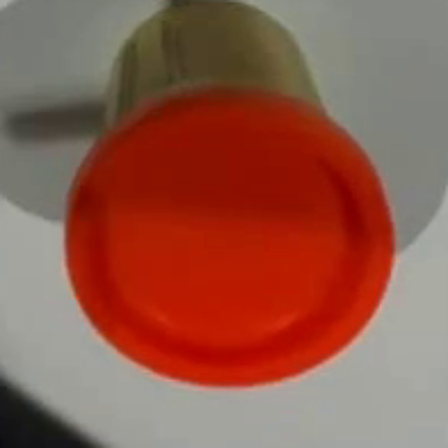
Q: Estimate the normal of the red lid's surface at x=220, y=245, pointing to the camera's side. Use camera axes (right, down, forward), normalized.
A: x=0.09, y=0.33, z=-0.94
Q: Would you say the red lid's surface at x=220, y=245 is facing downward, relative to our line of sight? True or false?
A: True
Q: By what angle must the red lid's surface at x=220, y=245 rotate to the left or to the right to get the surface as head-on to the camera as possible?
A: Turn it 5 deg left
